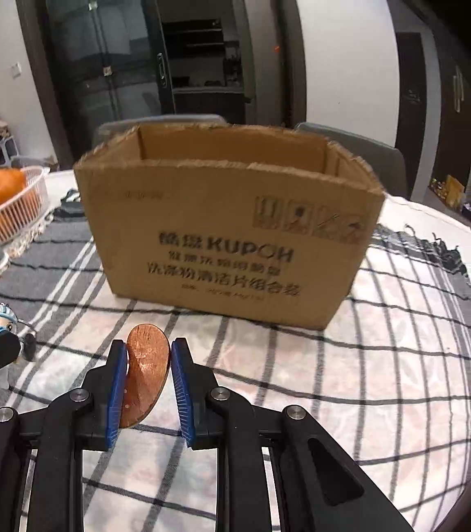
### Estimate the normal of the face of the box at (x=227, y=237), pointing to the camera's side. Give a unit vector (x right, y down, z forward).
x=-0.11, y=0.67, z=-0.74

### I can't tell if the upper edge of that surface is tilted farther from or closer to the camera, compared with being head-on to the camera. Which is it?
Closer to the camera.

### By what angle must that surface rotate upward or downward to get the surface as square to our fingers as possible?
Turn it upward by 35 degrees.

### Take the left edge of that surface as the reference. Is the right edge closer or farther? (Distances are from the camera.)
Closer.

